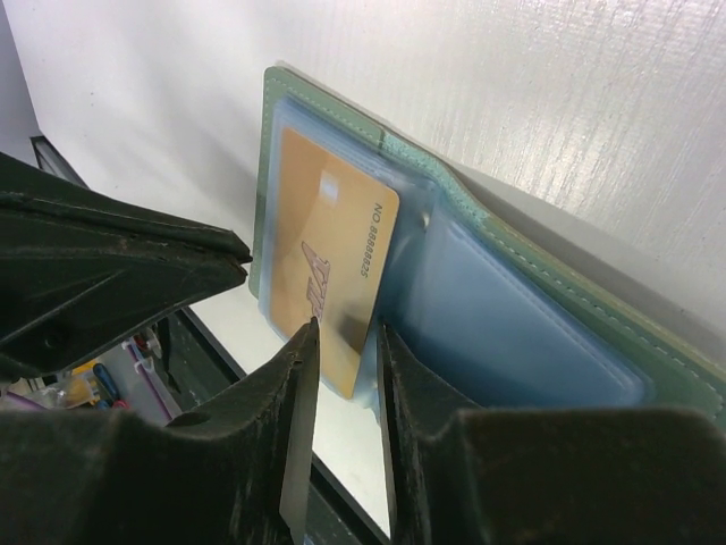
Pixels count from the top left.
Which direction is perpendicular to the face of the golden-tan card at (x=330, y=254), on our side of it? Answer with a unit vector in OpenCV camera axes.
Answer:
x=-0.73, y=0.28, z=-0.63
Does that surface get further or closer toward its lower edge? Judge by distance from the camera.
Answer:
further
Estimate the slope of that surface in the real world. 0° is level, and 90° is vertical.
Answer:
2°
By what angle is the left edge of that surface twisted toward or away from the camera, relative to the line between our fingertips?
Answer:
47° away
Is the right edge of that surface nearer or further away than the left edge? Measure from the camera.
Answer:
nearer
